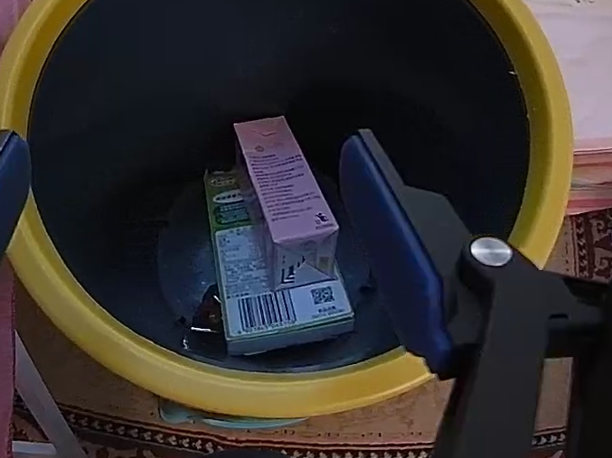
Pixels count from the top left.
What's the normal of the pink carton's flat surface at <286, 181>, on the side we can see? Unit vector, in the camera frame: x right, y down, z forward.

(0.02, -0.67, -0.74)

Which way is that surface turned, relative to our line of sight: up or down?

up

